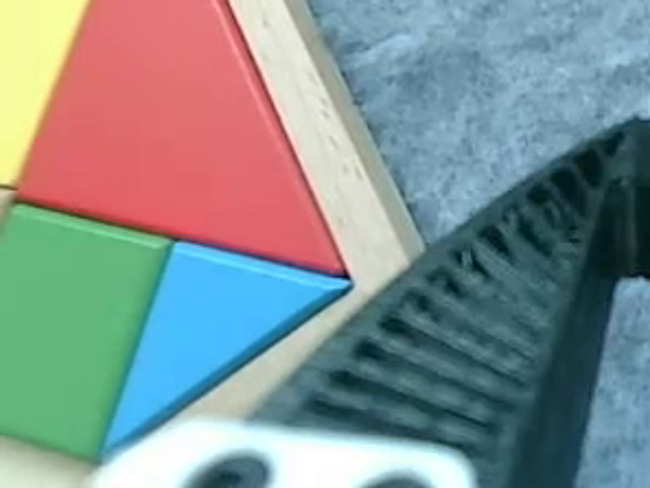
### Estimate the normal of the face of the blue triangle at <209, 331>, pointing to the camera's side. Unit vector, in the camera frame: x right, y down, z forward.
x=-0.54, y=-0.09, z=-0.83

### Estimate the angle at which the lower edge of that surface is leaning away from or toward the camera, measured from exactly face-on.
2 deg toward the camera.

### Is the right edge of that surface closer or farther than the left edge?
Closer.

